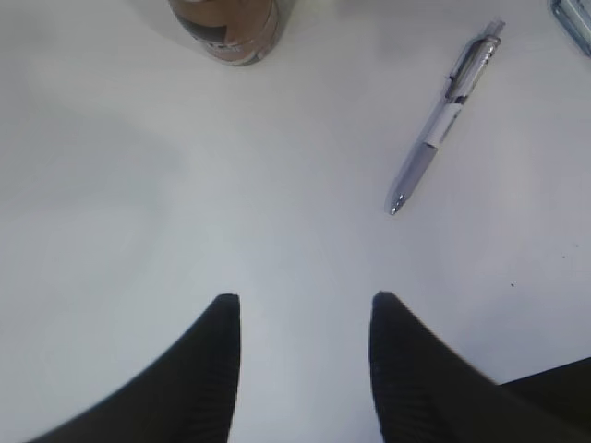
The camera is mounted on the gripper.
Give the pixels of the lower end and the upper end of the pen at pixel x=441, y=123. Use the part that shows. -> x=391, y=214 and x=498, y=19
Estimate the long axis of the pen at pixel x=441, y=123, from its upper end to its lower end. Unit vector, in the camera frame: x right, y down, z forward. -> (-0.46, 0.88, 0.15)
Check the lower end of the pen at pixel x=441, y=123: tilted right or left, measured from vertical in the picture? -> Left.
